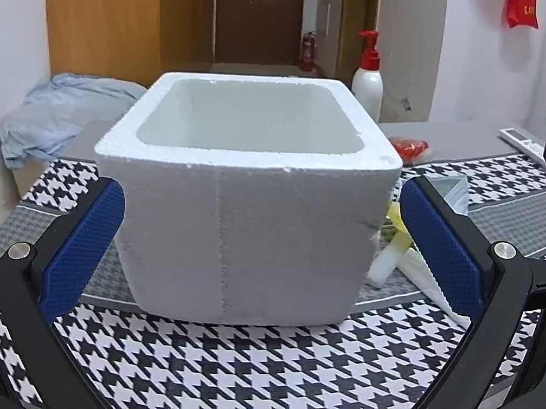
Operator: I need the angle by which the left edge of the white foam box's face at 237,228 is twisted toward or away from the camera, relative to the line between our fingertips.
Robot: 0°
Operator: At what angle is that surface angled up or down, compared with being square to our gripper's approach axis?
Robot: 1° down
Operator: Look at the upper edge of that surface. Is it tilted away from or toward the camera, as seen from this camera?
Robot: toward
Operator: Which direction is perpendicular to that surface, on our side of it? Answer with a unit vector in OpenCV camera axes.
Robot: [0.05, 0.61, -0.79]
